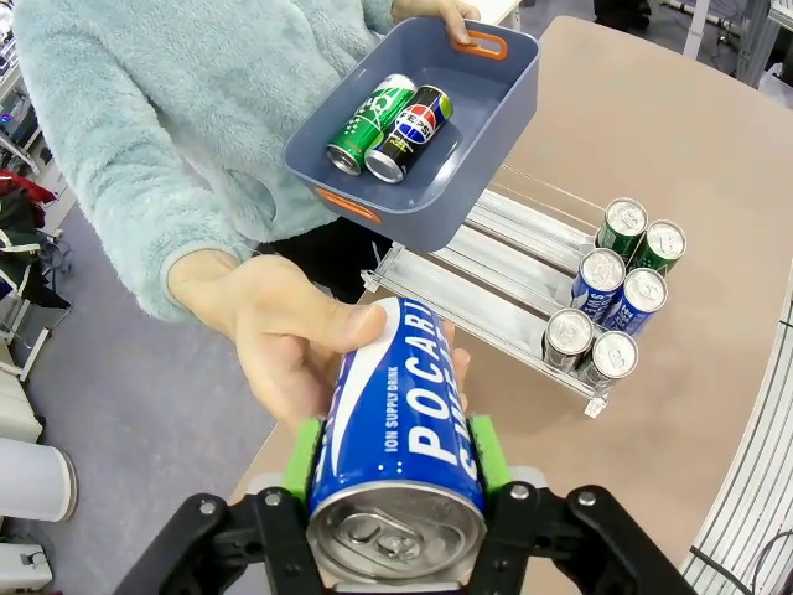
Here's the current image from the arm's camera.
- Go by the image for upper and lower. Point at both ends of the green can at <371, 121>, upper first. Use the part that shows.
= <407, 77> and <335, 166>
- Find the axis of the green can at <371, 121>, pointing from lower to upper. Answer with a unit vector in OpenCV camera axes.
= [0.54, -0.83, 0.14]
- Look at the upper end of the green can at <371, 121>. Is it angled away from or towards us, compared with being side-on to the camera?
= away
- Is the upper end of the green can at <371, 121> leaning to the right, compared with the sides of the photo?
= yes
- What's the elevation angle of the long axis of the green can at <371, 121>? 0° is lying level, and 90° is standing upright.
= 2 deg
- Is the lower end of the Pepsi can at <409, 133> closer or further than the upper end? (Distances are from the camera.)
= closer
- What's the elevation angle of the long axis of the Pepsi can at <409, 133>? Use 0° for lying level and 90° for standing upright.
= 3 deg
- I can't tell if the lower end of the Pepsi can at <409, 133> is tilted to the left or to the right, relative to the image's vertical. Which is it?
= left
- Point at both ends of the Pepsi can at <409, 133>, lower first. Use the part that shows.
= <375, 176> and <443, 92>
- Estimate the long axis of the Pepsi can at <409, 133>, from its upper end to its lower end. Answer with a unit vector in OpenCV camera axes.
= [-0.57, 0.81, -0.11]
